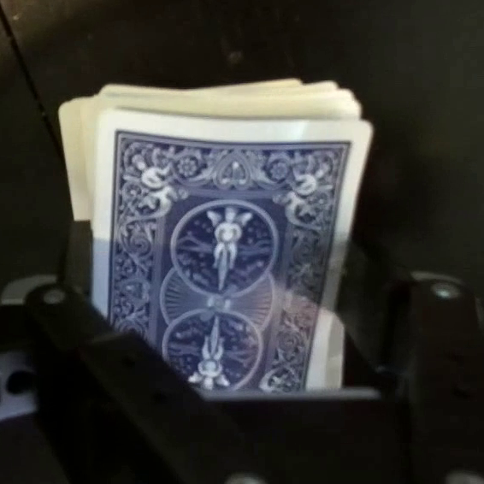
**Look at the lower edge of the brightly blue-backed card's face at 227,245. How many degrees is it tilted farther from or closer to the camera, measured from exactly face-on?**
24 degrees farther.

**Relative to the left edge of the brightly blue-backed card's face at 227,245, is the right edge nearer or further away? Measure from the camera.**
Further away.

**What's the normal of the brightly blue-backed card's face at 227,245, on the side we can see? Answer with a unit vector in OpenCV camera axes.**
[0.19, 0.40, -0.90]

